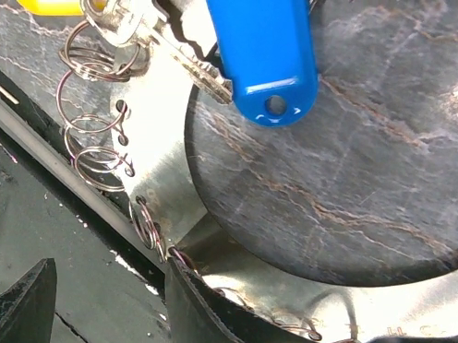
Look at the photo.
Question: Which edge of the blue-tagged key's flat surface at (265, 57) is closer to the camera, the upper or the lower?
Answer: upper

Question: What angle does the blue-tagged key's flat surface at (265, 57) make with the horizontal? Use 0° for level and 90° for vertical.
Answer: 8°

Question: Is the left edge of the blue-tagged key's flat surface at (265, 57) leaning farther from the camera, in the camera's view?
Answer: yes

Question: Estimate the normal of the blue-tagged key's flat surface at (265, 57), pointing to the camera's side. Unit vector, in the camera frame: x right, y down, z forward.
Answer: (-0.30, 0.49, -0.82)

